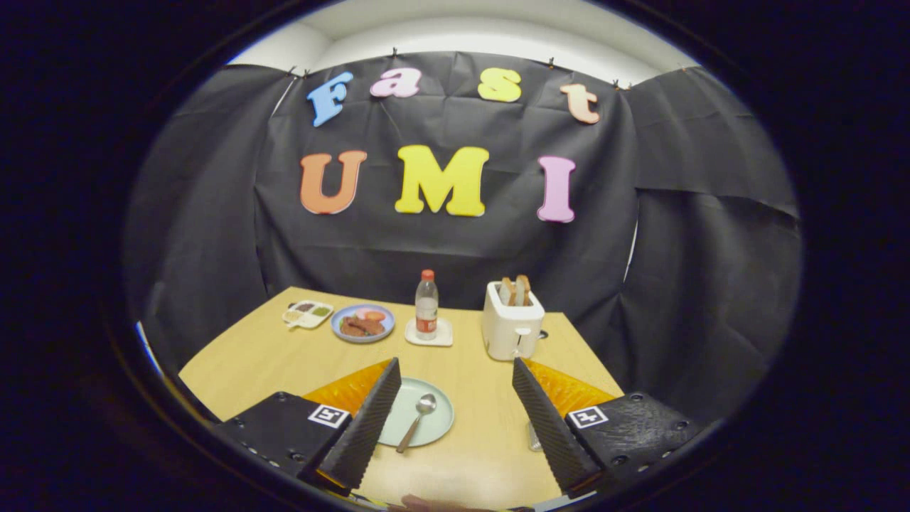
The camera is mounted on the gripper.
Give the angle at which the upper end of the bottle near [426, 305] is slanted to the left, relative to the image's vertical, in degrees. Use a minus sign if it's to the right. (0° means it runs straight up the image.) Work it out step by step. Ends: upper [428, 269]; lower [425, 340]
Result: -2
